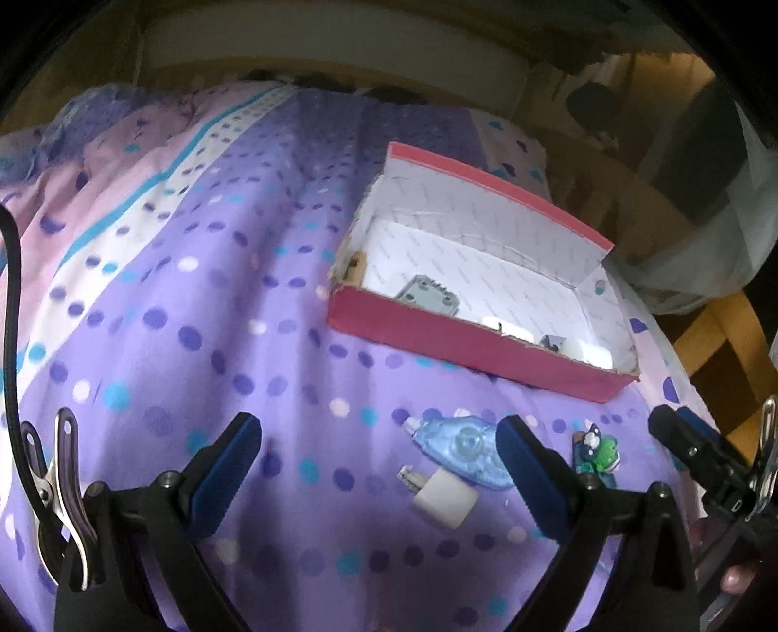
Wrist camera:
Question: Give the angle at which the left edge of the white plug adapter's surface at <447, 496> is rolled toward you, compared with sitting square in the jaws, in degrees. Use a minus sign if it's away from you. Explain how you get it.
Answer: Normal (right, down, forward): x=0.21, y=-0.67, z=-0.71
Line between the fingertips: x=1.00, y=0.01, z=0.05
Result: 10

